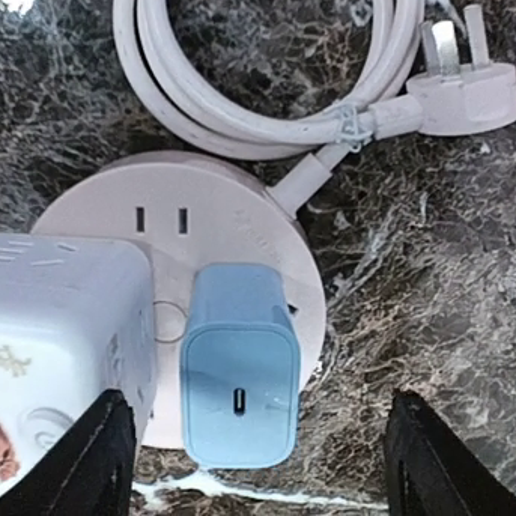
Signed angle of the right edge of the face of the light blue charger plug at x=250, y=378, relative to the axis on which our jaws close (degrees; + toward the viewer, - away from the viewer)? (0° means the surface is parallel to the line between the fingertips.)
-3
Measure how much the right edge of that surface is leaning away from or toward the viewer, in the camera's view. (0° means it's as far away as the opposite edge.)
2 degrees away from the viewer.
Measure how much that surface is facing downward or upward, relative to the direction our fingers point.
19 degrees upward.
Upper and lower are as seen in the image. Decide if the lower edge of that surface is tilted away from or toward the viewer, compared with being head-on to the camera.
Away from the viewer.
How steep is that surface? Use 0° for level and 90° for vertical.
1 degree.
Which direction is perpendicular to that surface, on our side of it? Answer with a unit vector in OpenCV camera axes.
(0.04, 0.30, -0.95)
